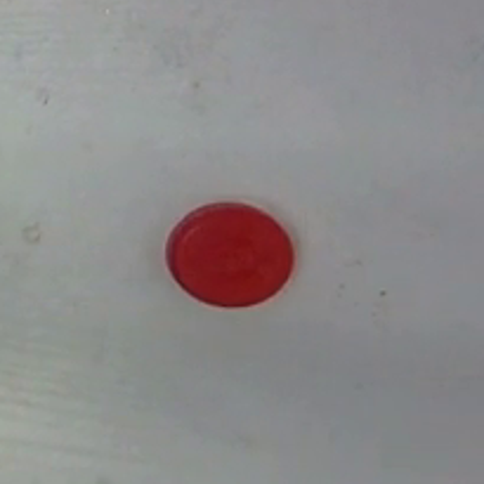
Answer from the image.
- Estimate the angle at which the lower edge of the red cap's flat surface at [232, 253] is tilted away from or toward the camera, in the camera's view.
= 8 degrees away from the camera.
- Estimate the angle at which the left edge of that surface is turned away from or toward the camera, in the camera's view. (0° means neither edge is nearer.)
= 1 degree away from the camera.
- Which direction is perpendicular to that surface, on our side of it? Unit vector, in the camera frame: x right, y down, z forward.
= x=-0.02, y=0.13, z=-0.99
